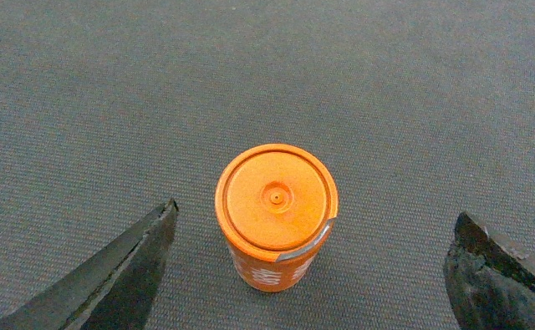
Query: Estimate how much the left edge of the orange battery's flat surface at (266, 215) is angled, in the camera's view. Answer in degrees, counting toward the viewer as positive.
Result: 0
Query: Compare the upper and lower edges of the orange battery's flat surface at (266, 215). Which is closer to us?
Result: lower
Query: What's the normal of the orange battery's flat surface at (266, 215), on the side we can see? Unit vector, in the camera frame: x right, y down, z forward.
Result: (0.01, -0.48, -0.88)
